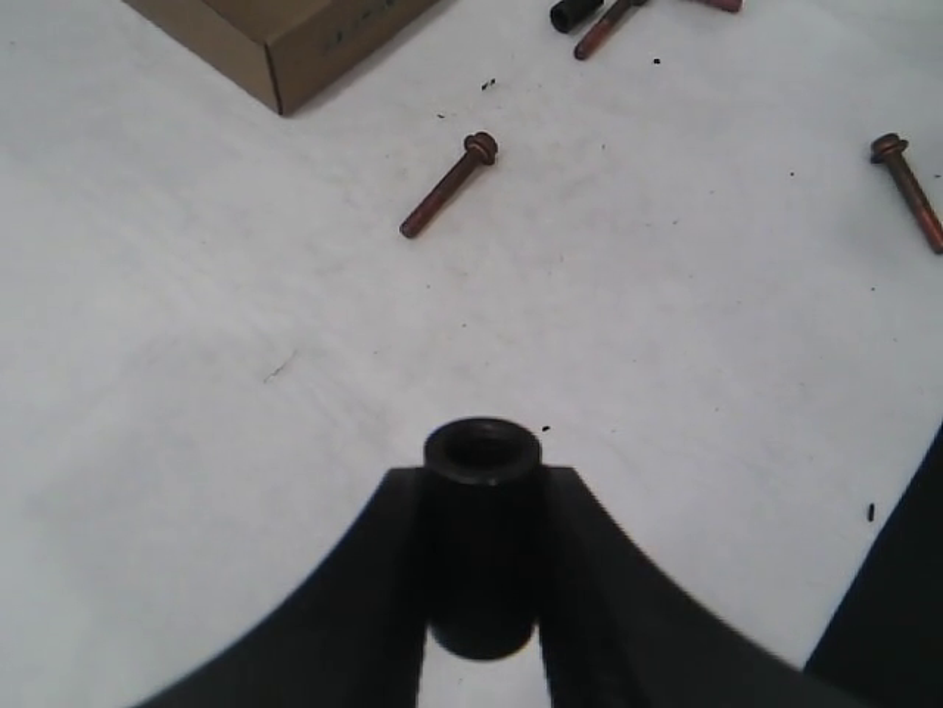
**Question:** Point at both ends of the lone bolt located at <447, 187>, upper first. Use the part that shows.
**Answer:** <492, 137> and <404, 236>

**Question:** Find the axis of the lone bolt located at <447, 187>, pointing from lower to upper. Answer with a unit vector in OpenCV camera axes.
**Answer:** [0.58, -0.75, 0.32]

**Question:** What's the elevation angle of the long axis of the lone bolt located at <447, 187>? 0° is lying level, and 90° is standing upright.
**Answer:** 4°

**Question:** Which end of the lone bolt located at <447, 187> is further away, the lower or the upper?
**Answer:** Upper

